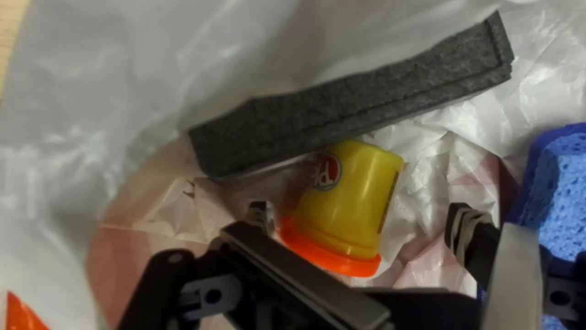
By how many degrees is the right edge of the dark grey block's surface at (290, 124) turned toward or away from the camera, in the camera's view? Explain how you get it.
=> Normal (right, down, forward): [0.01, 0.01, -1.00]
Result: 0°
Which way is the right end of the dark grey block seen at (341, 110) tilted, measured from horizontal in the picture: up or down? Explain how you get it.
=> Ends: right (513, 54); left (196, 156)
Result: up
